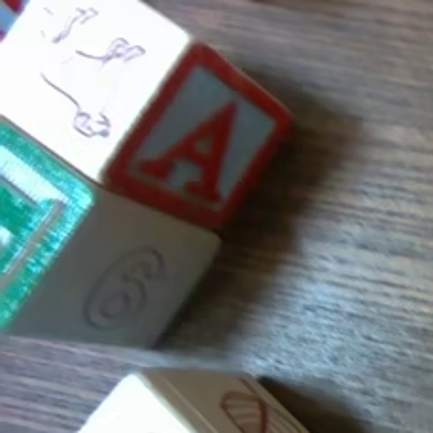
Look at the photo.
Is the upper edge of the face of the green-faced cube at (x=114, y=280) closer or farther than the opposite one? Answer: Closer.
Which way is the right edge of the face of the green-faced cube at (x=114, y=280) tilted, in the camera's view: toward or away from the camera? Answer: Away from the camera.
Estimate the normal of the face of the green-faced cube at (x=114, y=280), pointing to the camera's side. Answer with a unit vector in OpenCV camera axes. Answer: [0.57, 0.47, -0.67]
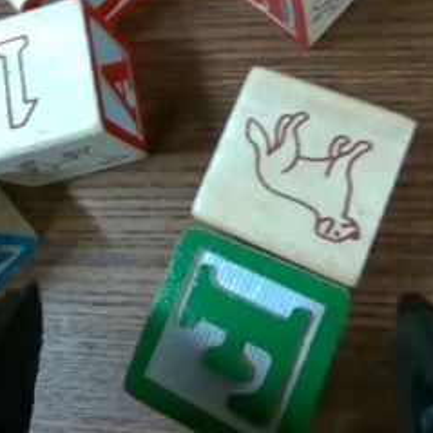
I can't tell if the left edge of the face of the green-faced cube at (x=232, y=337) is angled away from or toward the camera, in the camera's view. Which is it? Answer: Away from the camera.
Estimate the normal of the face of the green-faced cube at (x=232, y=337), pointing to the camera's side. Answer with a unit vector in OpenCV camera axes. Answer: [-0.19, -0.12, -0.97]
